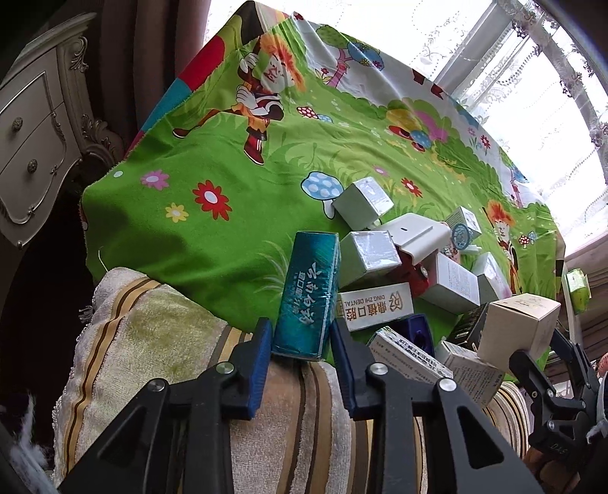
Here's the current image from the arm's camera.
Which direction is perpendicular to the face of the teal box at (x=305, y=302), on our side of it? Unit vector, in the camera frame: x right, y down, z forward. x=-0.22, y=-0.47, z=-0.86
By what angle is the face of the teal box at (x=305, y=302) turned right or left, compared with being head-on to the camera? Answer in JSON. {"direction": "left", "degrees": 13}
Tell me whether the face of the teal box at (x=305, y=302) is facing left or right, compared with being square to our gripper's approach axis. Left
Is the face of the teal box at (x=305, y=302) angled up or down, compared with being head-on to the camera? Up
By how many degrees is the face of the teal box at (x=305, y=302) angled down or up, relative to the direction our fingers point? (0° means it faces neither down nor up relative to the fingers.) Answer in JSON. {"direction": "up", "degrees": 40}
